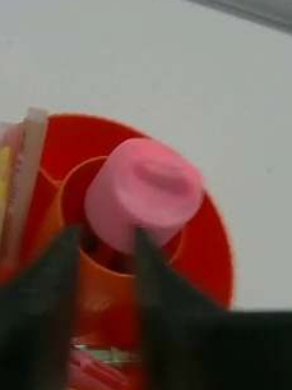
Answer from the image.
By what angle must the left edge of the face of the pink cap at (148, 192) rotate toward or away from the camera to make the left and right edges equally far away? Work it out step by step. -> Normal (right, down, forward): (0.28, -0.15, -0.95)
Result: turn it away from the camera by 17°
